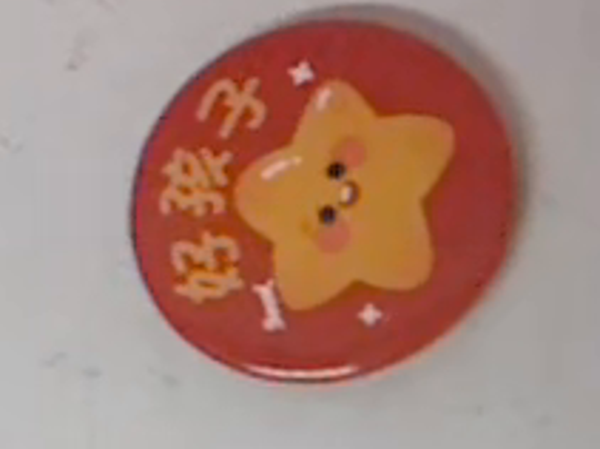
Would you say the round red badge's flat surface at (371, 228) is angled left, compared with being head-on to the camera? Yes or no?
yes
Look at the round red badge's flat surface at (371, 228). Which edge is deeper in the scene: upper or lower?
the upper edge
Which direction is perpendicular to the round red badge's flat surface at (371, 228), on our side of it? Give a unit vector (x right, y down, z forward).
x=-0.29, y=-0.32, z=-0.90
